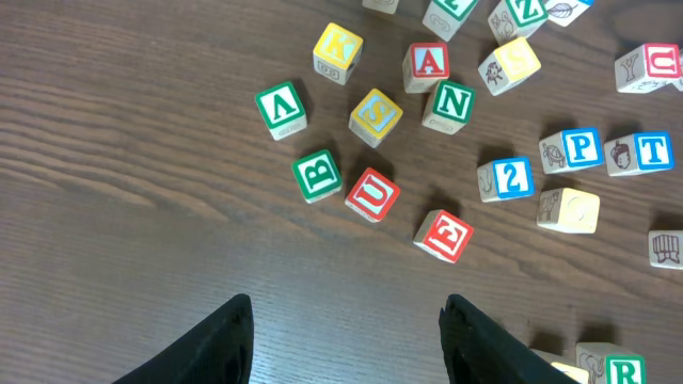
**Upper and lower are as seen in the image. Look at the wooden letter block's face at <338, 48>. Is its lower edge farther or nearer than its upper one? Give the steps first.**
Normal (right, down, forward): (0.02, -0.08, -1.00)
Result: nearer

